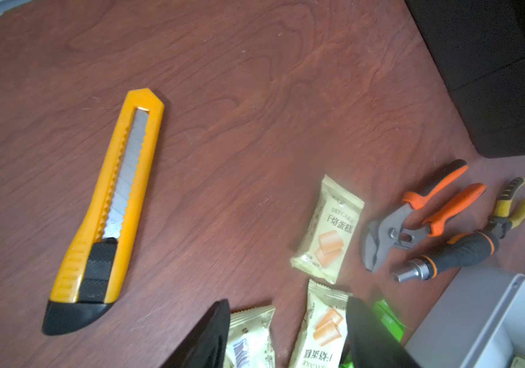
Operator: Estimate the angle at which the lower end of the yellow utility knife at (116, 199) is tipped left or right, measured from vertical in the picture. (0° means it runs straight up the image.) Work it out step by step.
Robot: Ends: lower (73, 333); upper (151, 90)
Result: 18 deg left
